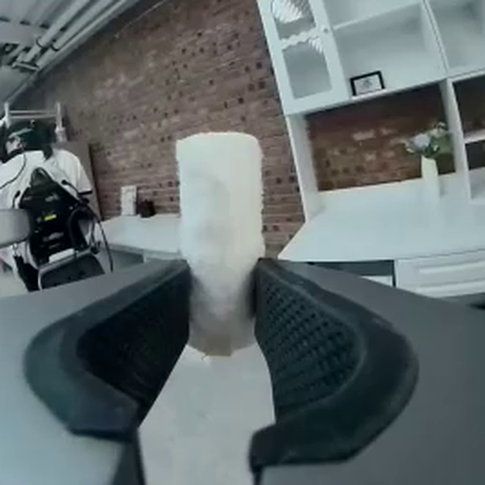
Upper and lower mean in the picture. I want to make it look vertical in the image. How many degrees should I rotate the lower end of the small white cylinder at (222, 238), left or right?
0°.

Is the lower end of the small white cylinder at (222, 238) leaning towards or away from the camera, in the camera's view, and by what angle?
Away by 19°.

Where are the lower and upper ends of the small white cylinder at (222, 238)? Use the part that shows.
(222, 355) and (223, 131)

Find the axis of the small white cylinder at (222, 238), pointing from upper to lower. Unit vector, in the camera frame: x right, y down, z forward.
[-0.01, 0.95, 0.30]

